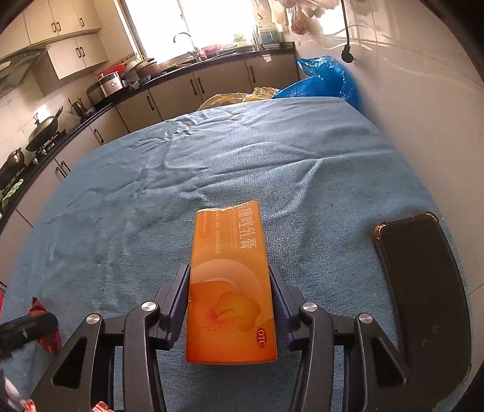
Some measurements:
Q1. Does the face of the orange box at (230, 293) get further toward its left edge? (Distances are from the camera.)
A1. yes

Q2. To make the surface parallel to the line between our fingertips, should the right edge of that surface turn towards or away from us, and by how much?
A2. turn it away from us by 9°

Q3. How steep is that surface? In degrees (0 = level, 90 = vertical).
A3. 5°

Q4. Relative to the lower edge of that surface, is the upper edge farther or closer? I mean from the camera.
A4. farther

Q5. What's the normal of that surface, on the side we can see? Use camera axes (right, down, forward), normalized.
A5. (-0.10, -0.70, -0.71)

